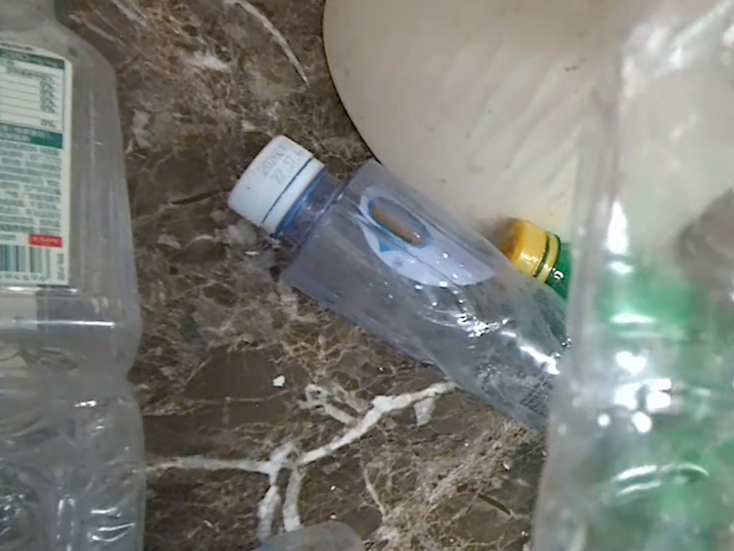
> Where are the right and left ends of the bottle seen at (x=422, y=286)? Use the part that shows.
(x=570, y=383) and (x=244, y=171)
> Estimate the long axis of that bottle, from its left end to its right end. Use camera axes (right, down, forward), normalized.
(0.83, 0.56, 0.01)
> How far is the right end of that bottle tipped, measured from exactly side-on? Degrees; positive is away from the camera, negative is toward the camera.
4
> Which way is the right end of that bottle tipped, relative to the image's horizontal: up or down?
Down
